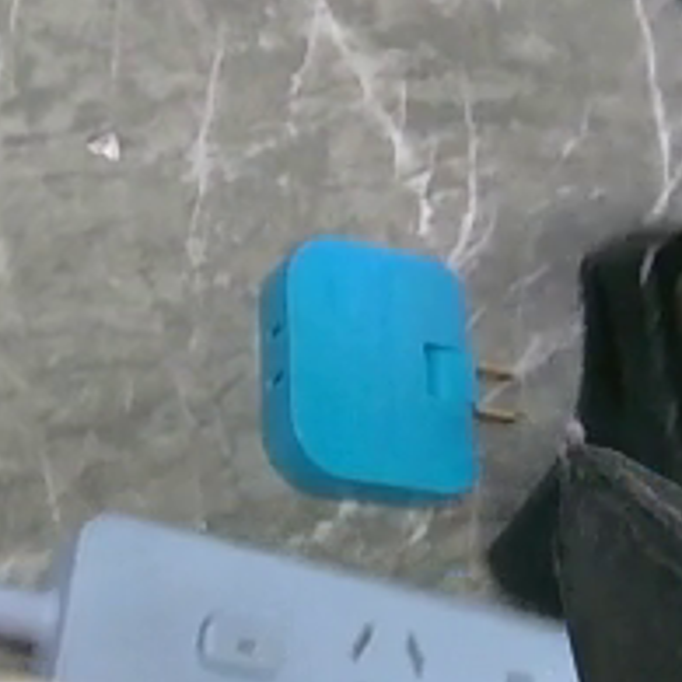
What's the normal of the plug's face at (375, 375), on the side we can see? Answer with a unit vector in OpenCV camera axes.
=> [0.51, -0.35, -0.79]
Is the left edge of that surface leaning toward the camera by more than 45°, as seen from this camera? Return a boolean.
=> False
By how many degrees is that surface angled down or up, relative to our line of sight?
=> Up by 23°
